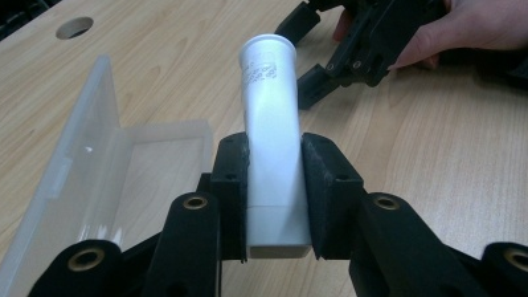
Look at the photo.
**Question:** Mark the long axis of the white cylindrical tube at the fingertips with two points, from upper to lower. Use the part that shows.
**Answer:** (267, 34) and (279, 257)

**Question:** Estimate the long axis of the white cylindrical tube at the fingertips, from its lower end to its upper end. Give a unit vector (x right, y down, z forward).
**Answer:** (-0.03, -0.89, 0.45)

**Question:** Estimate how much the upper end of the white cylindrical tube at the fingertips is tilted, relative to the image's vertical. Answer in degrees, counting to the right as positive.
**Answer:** -3

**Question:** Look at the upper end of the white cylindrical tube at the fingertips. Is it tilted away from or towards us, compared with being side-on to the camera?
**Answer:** away from us

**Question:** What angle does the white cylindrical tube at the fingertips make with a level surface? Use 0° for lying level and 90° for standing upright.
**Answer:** 8°

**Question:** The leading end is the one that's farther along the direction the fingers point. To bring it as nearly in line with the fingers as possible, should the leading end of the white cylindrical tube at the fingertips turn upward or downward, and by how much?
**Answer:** turn it downward by 46°

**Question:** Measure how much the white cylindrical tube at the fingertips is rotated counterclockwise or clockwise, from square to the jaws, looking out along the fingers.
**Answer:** counterclockwise by 1°

